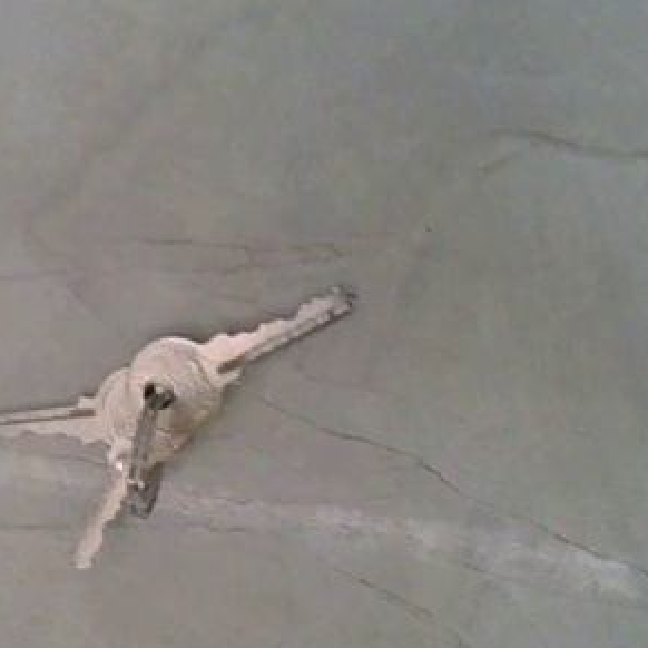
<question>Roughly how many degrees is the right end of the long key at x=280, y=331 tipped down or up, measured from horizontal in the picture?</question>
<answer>24 degrees up</answer>
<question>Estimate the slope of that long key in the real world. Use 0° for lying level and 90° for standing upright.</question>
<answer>1 degree</answer>
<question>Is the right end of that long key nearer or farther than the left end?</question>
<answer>Nearer</answer>
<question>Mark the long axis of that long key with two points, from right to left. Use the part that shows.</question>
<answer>x=355, y=298 and x=208, y=364</answer>
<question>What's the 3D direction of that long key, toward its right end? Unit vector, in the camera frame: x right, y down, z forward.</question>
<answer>(0.90, -0.40, -0.18)</answer>
